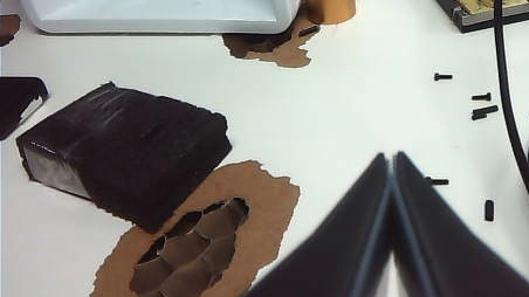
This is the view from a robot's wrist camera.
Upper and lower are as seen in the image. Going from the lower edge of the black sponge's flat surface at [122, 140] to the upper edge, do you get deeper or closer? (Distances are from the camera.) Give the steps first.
Normal (right, down, forward): [-0.18, -0.70, -0.69]
Result: deeper
